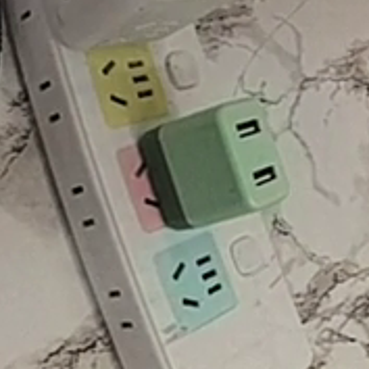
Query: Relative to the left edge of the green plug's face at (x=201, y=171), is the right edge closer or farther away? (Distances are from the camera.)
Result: closer
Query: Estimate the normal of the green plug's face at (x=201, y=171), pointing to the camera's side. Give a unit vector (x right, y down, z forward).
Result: [-0.67, 0.26, -0.70]
